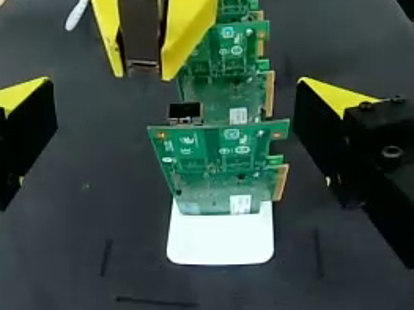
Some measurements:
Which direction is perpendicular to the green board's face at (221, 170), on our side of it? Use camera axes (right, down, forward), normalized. x=-0.03, y=0.86, z=-0.52
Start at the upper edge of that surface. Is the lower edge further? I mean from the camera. Yes
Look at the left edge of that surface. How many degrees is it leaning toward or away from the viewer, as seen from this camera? 0°
